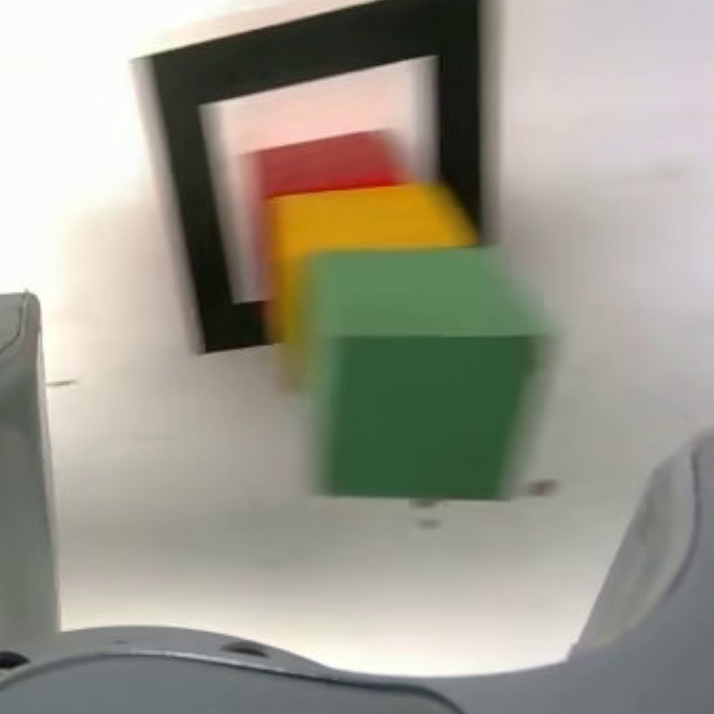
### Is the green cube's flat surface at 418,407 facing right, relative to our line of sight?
yes

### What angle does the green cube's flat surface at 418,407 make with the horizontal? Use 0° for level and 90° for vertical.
4°

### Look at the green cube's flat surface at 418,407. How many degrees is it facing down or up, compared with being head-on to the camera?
33° down

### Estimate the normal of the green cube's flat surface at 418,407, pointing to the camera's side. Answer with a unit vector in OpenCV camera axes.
(0.09, 0.49, -0.87)

